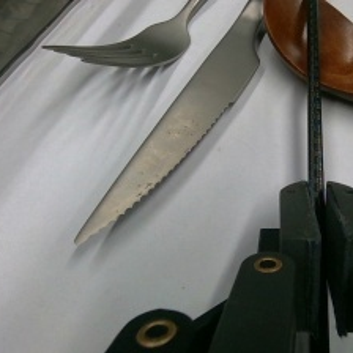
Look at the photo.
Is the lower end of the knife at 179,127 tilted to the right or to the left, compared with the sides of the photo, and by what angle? 39 degrees to the left.
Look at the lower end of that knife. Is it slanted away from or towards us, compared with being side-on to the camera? Towards us.
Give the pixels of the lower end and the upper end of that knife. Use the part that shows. 83,247 and 272,12
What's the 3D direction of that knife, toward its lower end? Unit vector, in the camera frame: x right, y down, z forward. [-0.54, 0.76, -0.36]
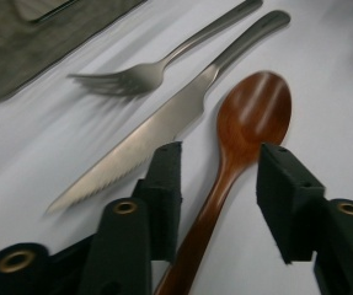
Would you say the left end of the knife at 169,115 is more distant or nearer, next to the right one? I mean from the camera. Nearer.
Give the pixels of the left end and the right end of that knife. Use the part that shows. 57,221 and 282,7
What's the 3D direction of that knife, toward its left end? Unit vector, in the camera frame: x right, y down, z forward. [-0.62, 0.66, -0.43]
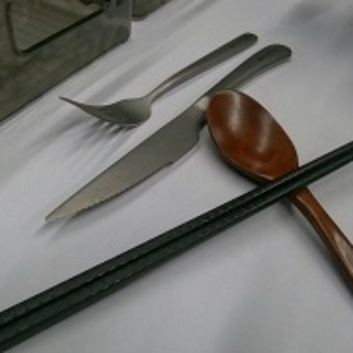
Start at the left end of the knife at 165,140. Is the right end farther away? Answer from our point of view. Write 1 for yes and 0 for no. 1
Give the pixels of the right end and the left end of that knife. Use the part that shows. 283,40 and 57,232
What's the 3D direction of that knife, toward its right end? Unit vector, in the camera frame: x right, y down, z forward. [0.54, -0.52, 0.66]
